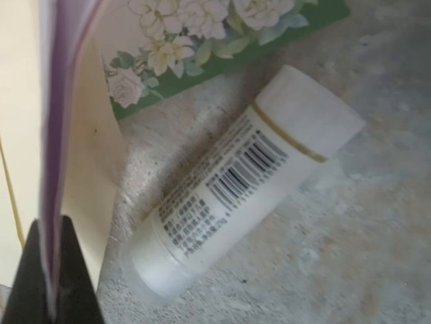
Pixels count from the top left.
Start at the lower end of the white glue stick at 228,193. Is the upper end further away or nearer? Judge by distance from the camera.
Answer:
nearer
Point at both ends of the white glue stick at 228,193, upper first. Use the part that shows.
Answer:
329,91 and 132,290
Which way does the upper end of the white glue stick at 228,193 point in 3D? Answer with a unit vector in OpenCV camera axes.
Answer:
x=0.65, y=-0.70, z=-0.30
